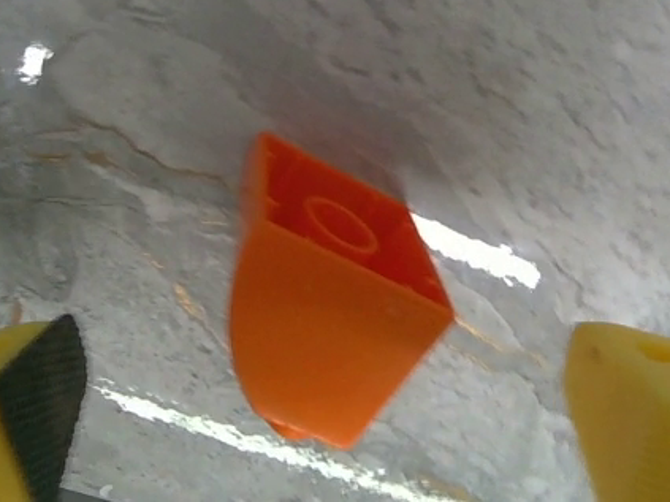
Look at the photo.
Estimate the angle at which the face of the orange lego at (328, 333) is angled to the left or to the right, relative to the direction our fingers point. 1° to the right
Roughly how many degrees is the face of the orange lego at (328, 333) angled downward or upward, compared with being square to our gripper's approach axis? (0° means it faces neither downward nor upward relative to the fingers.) 9° upward
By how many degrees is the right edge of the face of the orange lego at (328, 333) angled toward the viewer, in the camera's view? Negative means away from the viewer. -2
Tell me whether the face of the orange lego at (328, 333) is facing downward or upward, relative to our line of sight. downward
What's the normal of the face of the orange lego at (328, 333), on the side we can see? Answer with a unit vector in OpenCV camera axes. x=0.03, y=0.47, z=-0.88
